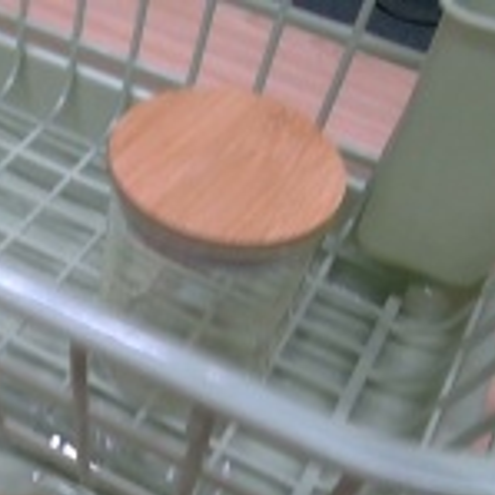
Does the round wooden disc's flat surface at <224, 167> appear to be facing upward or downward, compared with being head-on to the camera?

Up.

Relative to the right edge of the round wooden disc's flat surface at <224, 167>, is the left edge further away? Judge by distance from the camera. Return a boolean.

False

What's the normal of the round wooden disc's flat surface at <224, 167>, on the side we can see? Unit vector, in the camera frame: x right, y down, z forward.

(0.23, -0.71, -0.66)

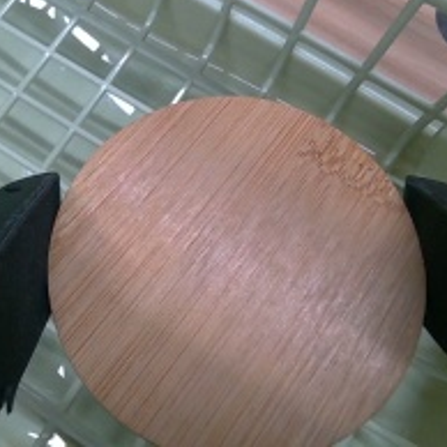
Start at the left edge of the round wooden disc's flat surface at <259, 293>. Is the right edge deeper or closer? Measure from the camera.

Deeper.

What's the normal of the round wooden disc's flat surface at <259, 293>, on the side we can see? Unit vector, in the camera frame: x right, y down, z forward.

(0.15, -0.28, -0.95)

